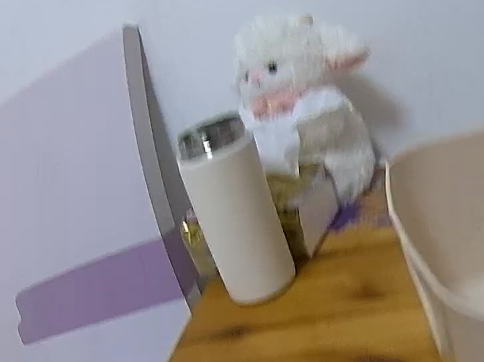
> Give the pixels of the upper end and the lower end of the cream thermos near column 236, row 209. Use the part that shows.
column 210, row 119 and column 268, row 299
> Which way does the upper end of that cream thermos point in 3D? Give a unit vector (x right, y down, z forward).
(-0.31, -0.91, -0.27)
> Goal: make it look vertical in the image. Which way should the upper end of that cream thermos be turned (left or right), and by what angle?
Turn it 18 degrees right
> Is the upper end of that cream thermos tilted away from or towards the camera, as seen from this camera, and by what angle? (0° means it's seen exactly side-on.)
19 degrees towards the camera
